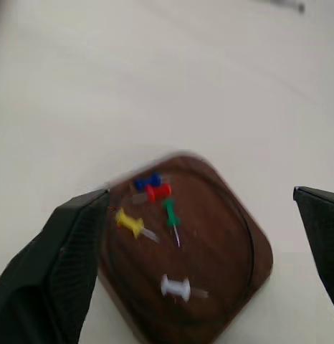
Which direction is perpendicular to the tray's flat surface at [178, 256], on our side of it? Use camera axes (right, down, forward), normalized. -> x=0.34, y=-0.43, z=-0.83
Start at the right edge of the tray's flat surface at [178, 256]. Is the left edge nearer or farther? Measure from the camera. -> nearer
